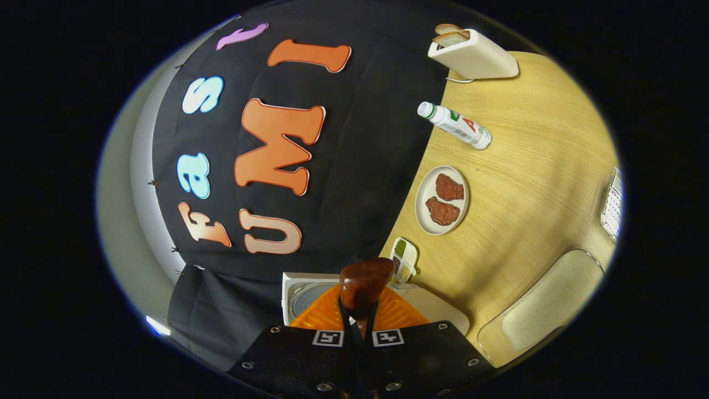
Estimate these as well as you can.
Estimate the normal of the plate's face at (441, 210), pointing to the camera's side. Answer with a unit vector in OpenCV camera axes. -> [-0.96, -0.14, -0.26]
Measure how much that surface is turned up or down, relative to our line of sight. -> Up by 9°.
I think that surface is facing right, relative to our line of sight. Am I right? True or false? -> False.
